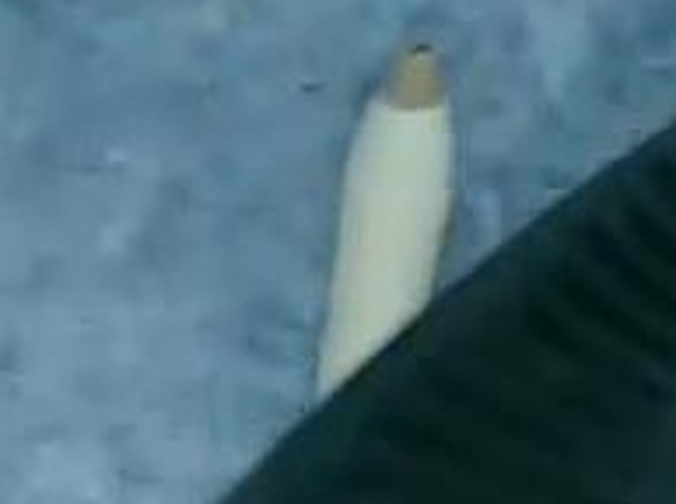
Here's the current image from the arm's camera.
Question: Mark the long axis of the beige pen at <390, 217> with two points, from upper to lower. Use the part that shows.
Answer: <426, 50> and <350, 396>

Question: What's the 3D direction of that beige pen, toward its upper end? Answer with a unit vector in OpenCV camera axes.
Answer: [0.12, -0.79, -0.60]

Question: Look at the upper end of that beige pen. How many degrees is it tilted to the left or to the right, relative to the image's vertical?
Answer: to the right by 12°

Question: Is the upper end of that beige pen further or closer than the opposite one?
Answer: closer

